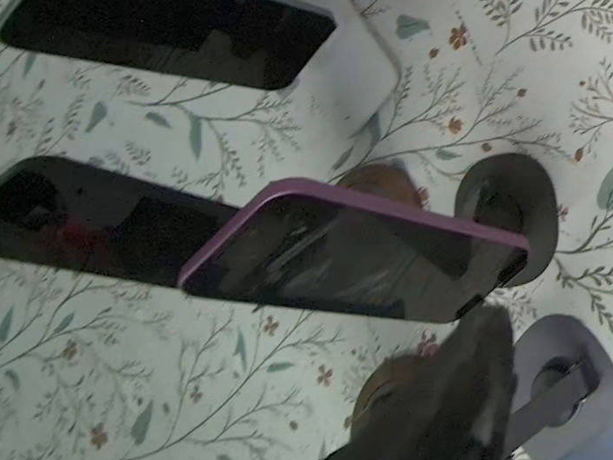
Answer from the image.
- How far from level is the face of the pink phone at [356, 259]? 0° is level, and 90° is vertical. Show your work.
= Normal (right, down, forward): (0.04, 0.81, -0.59)
Up: (-0.77, 0.09, -0.63)
Result: 65°
